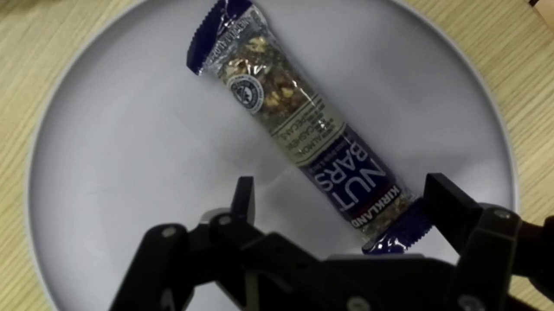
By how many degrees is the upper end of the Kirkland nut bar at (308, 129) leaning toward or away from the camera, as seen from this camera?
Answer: Toward by 7°
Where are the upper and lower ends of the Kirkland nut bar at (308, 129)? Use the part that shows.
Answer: (205, 14) and (412, 244)
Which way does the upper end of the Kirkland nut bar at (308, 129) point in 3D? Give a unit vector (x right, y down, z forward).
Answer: [-0.67, -0.73, -0.09]
